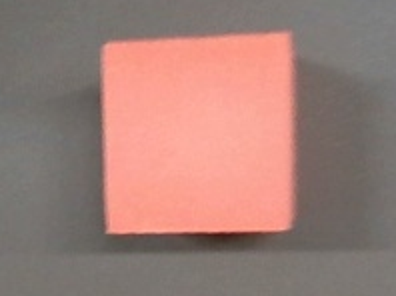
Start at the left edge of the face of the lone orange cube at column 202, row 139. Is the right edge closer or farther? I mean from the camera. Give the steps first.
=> Normal (right, down, forward): [-0.17, -0.01, -0.99]
Result: closer
